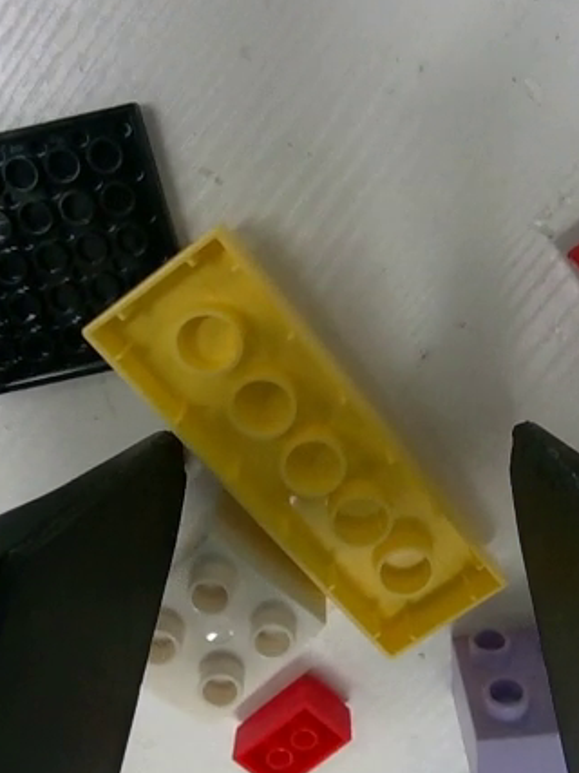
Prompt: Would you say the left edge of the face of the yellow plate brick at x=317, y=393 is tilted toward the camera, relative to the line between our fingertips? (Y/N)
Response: Y

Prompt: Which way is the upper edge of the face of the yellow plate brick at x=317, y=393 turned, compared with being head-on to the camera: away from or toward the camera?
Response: Toward.

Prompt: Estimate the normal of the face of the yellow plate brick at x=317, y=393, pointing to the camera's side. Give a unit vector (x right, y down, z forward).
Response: x=0.06, y=0.31, z=-0.95

